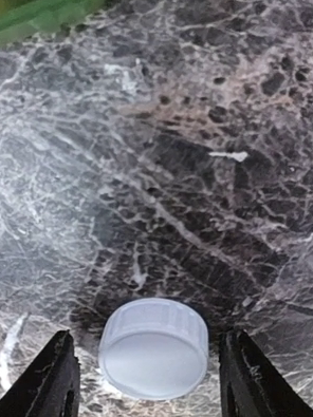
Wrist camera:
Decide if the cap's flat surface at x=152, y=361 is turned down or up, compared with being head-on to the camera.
Down

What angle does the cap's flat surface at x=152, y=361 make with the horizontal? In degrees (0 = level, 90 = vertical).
3°

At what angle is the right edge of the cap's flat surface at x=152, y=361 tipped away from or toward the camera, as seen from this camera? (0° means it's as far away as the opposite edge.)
3° toward the camera

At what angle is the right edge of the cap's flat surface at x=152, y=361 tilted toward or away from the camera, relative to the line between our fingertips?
2° toward the camera

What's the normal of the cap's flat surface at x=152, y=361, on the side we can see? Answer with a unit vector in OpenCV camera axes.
x=-0.02, y=0.34, z=-0.94

